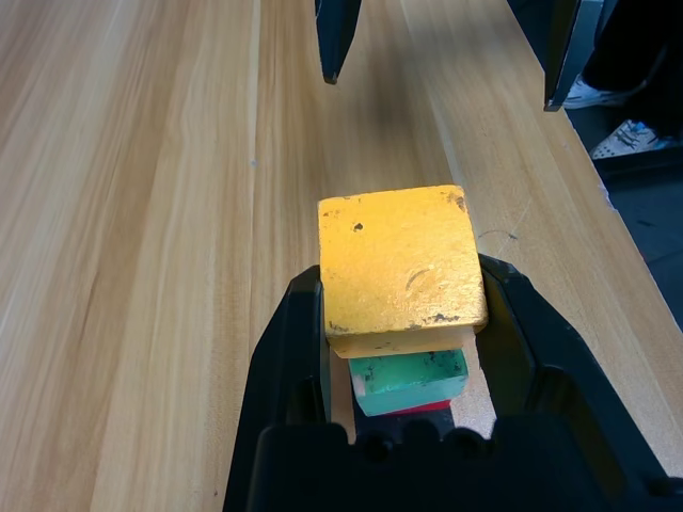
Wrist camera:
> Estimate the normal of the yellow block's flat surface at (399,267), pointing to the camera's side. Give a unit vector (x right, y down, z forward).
x=-0.10, y=-0.36, z=-0.93
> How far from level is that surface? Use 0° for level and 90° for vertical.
9 degrees.
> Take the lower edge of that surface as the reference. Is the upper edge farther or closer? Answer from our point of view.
Farther.
